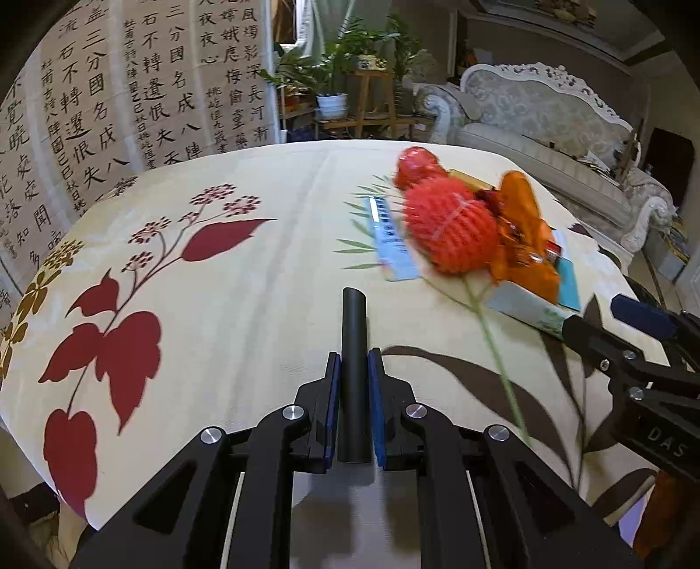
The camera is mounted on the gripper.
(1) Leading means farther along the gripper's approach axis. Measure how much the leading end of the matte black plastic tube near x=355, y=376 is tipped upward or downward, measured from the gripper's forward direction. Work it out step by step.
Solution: Ends: upper x=356, y=287; lower x=355, y=463
Axis, lower to upper (right, down, forward): x=0.02, y=-0.72, z=0.70
Fingers: x=0.00, y=-0.23, z=0.97
Result: 33 deg up
